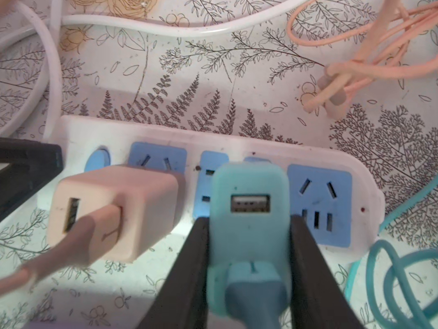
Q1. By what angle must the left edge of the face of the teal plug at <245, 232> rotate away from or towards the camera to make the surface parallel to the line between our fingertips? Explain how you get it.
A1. Normal (right, down, forward): [-0.12, 0.03, -0.99]
Line between the fingertips: [0.99, 0.01, -0.10]
Result: turn it 1 degree towards the camera

